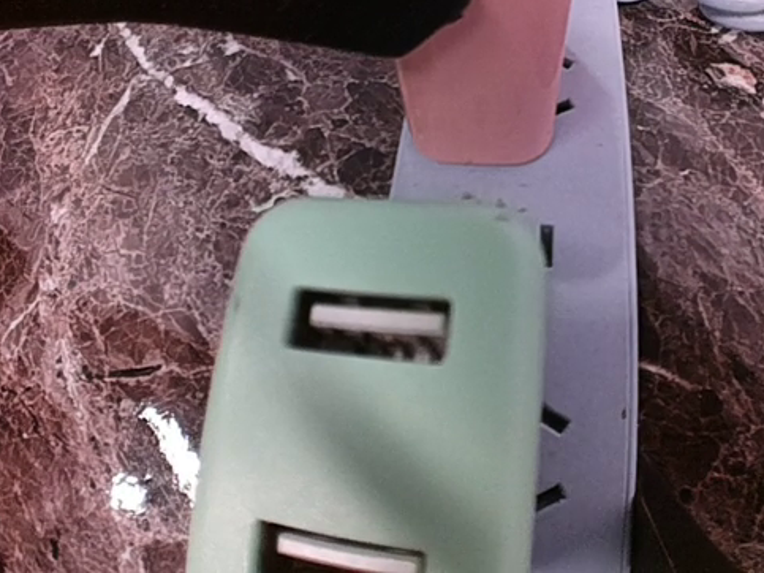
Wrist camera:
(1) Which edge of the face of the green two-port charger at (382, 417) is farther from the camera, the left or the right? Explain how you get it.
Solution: Normal (right, down, forward): (-0.26, -0.37, -0.89)
Result: the left edge
